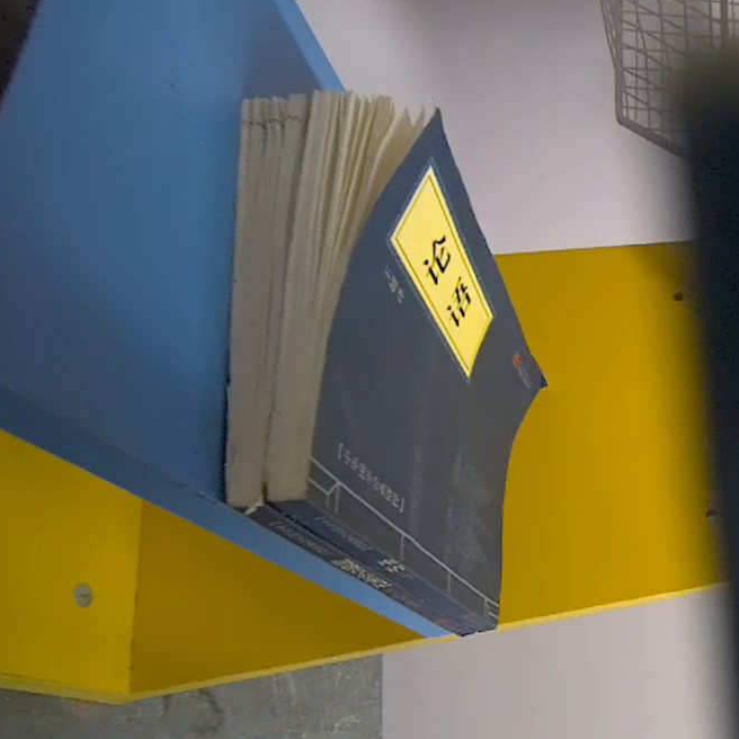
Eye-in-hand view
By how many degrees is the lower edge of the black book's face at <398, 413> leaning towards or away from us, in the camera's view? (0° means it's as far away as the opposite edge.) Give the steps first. Normal (right, down, forward): x=0.91, y=0.03, z=-0.40
Result: 5° away
